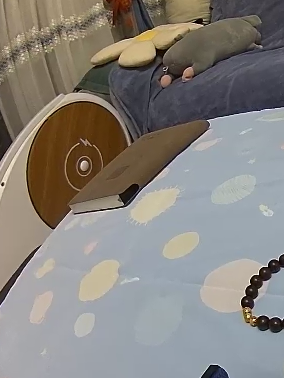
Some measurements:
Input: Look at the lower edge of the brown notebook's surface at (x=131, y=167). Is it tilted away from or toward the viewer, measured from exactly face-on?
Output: toward
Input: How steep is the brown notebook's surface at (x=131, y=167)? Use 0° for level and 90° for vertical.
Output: 2°
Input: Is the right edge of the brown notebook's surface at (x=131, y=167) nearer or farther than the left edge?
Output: nearer
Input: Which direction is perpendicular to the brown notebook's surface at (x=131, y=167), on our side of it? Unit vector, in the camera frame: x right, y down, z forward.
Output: [-0.45, -0.82, -0.36]
